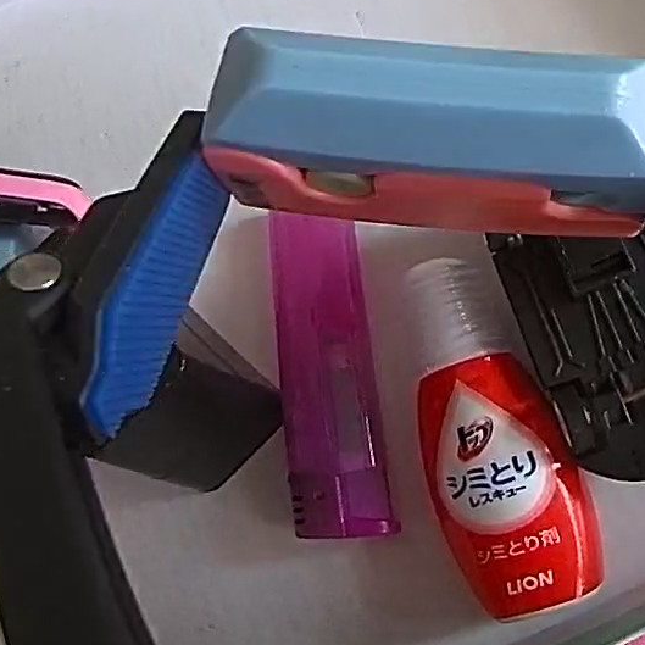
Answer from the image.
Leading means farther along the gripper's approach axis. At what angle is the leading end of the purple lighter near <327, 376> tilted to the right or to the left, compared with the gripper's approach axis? Left by 11°.
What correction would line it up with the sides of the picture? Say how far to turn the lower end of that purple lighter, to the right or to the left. Turn it left by 7°.
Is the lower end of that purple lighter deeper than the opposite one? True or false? False.
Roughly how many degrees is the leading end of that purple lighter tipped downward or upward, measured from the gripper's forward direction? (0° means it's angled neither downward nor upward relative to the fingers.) Up by 28°.
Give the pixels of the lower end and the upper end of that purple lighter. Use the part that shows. <350, 539> and <309, 210>
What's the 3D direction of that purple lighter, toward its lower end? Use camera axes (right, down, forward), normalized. [0.09, 0.95, -0.30]
